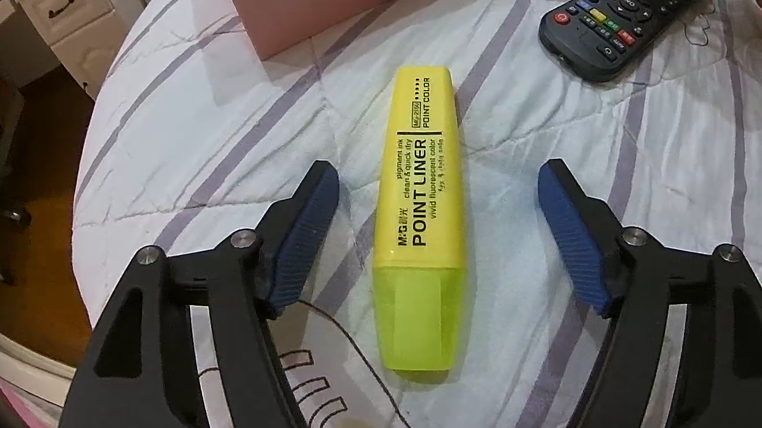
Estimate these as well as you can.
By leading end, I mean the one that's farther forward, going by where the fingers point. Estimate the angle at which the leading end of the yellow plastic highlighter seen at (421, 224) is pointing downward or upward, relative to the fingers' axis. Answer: upward by 33°
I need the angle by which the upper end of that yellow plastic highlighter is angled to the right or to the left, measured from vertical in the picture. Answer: to the right by 1°
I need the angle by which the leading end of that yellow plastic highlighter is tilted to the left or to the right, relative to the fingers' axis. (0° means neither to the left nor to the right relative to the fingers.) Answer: 0°
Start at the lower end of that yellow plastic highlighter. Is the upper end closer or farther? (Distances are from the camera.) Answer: farther
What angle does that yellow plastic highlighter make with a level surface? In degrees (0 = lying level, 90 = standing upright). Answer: 1°
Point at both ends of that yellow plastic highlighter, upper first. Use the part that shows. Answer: (423, 66) and (420, 379)
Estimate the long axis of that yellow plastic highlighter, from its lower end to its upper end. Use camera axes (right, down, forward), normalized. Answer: (0.07, -0.94, 0.33)
